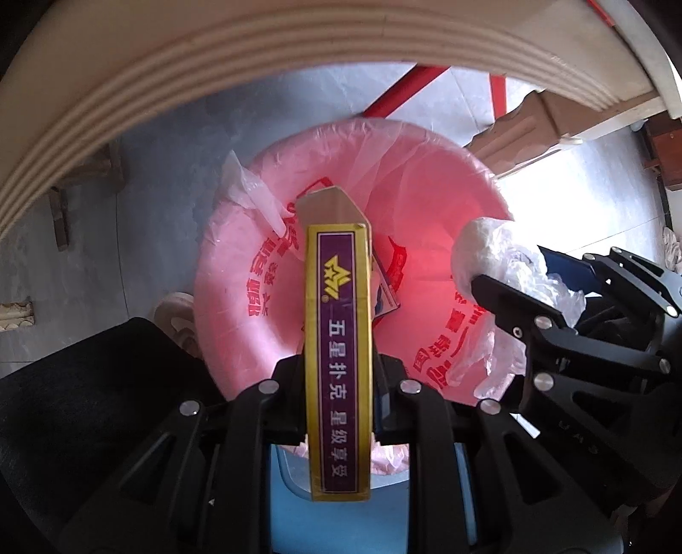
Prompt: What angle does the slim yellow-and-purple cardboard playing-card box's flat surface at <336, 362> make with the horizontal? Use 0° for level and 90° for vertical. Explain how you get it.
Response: Normal (right, down, forward): (-0.02, -0.21, -0.98)
Up: (0.12, 0.02, -0.99)
Result: 15°.

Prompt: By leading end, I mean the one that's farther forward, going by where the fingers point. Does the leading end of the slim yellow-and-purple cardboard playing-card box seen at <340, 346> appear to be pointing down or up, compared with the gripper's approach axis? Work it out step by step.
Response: Ends: upper <339, 188>; lower <342, 501>
Axis, lower to upper (right, down, forward): (-0.01, -0.98, 0.22)
Fingers: (-0.01, -0.27, 0.96)
Result: Up.

